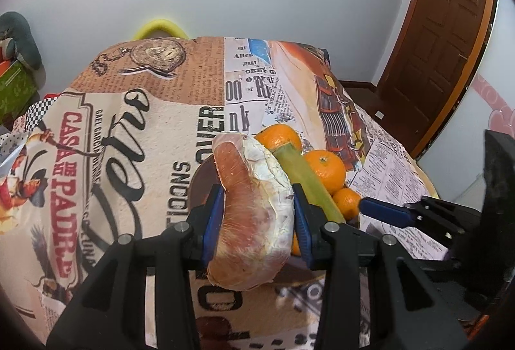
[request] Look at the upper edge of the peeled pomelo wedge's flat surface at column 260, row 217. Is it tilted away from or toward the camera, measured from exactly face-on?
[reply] away
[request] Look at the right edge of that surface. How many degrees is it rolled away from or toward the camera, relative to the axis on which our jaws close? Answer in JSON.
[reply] {"direction": "toward", "degrees": 23}
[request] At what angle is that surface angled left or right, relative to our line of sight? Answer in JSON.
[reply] {"direction": "left", "degrees": 22}
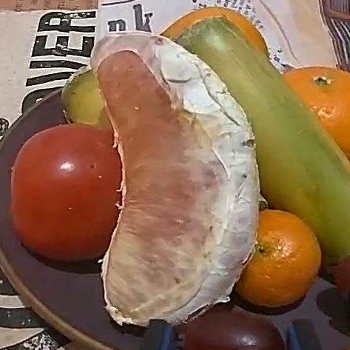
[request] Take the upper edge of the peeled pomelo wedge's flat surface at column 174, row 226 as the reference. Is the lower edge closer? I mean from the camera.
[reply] yes
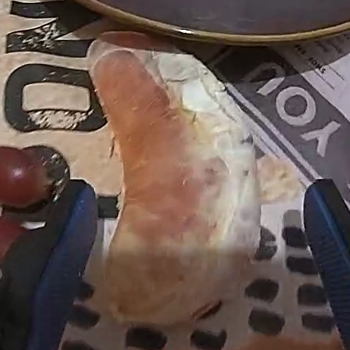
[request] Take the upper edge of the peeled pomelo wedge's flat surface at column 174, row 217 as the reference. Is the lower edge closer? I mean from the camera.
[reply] yes
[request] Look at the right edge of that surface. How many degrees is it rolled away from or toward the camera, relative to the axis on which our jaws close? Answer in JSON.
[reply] {"direction": "toward", "degrees": 17}
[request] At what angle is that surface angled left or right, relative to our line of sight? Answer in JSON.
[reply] {"direction": "left", "degrees": 20}
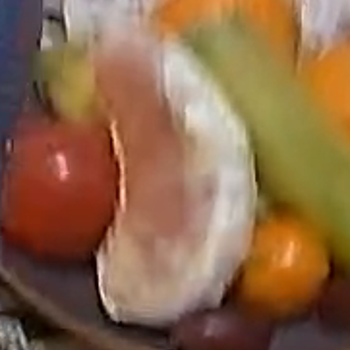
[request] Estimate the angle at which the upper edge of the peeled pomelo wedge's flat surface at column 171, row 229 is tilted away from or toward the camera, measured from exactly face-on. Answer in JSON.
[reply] {"direction": "away", "degrees": 13}
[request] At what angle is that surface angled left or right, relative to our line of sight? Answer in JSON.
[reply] {"direction": "left", "degrees": 21}
